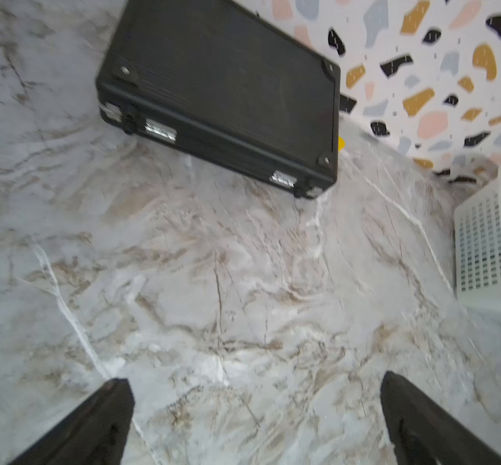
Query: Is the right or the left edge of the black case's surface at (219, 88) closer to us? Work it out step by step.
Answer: Normal (right, down, forward): x=0.36, y=-0.27, z=-0.89
Result: The left edge
